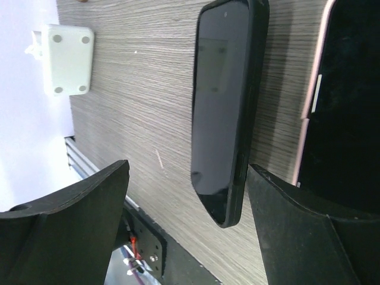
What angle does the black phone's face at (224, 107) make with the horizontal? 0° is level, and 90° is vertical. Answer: 15 degrees
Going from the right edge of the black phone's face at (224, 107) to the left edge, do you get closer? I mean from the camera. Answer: no
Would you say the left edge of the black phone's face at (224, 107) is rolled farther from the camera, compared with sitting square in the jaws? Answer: yes
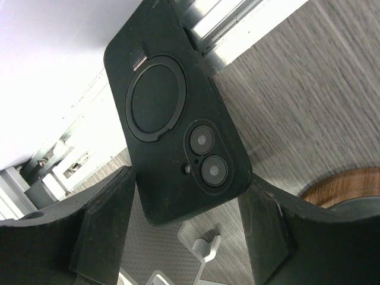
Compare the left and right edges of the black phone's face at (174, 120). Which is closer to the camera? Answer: right
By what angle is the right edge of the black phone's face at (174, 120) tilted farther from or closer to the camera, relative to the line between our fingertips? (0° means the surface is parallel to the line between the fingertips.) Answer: closer by 37 degrees
